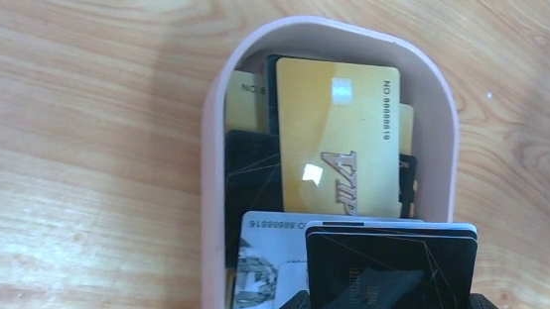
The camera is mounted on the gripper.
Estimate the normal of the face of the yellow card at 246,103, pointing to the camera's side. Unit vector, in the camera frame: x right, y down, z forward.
[-0.03, -0.08, -1.00]
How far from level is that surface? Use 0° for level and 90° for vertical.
17 deg
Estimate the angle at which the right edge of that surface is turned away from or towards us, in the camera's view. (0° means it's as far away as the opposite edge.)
towards us by 5 deg
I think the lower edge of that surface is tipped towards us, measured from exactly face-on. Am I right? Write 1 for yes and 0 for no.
1
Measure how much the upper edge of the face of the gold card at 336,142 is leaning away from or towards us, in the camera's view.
towards us by 1 deg
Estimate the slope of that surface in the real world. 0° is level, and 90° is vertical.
4 deg
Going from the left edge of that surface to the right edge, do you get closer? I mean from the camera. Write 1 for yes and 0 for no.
0
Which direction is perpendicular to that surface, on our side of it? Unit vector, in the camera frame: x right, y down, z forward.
[0.26, 0.04, -0.96]
